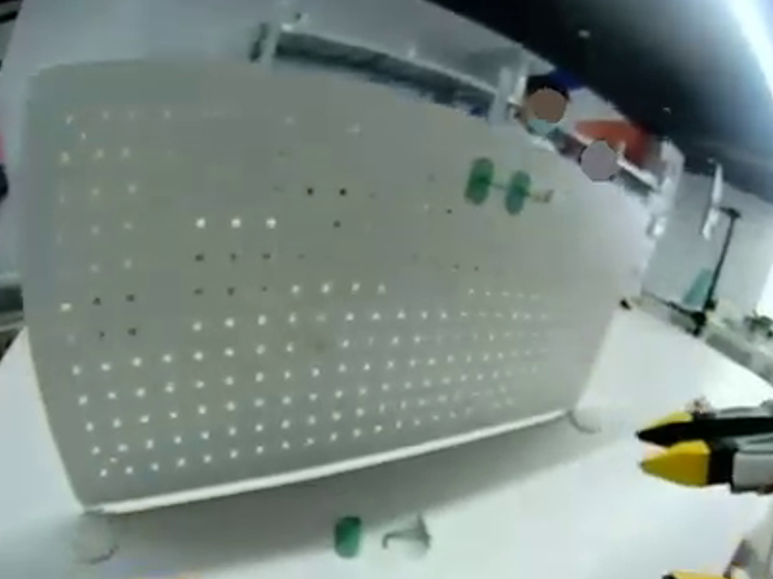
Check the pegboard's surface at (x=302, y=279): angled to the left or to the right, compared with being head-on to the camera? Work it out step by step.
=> Normal (right, down, forward): x=0.47, y=0.33, z=-0.82
Result: right
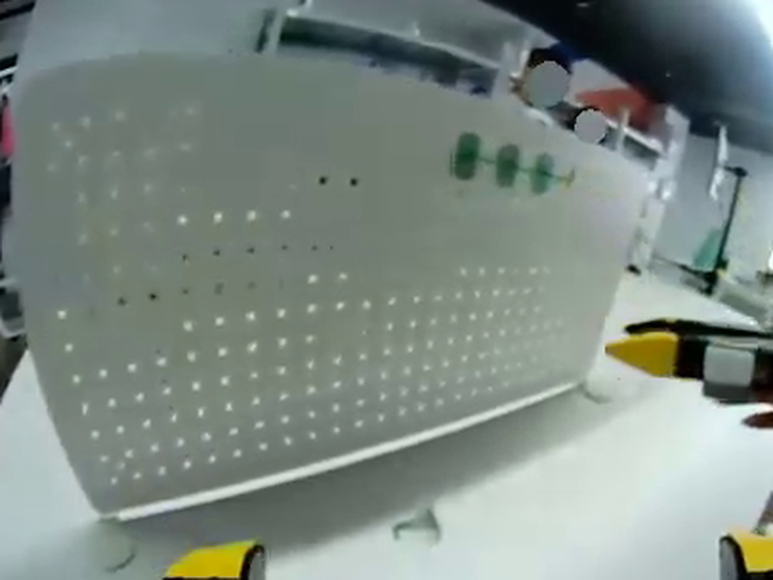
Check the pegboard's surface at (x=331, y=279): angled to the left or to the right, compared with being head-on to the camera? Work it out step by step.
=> Normal (right, down, forward): x=0.46, y=0.34, z=-0.82
Result: right
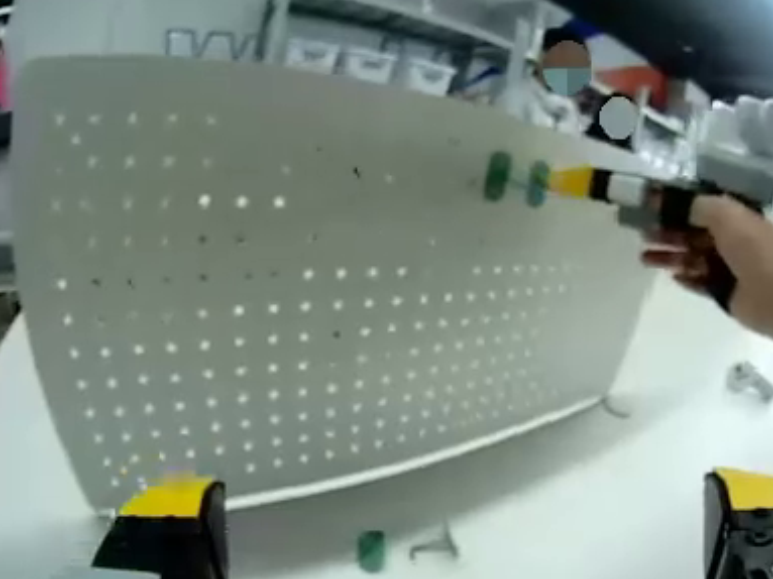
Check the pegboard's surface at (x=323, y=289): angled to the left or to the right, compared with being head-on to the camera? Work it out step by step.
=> Normal (right, down, forward): x=0.44, y=0.38, z=-0.82
Result: right
